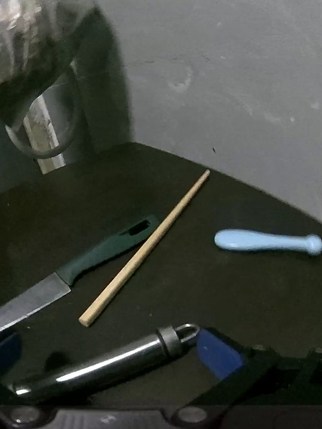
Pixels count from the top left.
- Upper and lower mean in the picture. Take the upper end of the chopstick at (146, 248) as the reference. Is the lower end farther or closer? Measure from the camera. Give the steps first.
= Ends: lower (82, 325); upper (209, 170)
Axis, upper to lower (right, down, forward): x=-0.45, y=0.51, z=-0.73
Result: Closer.
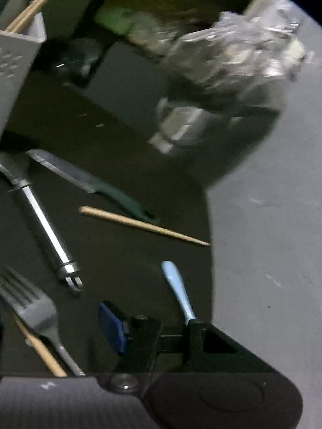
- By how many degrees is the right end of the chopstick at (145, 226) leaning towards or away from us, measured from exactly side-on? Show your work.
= Ends: right (209, 245); left (79, 208)
Axis, left to right (right, down, forward): x=0.67, y=0.22, z=0.71
Result: Away from us by 46 degrees.
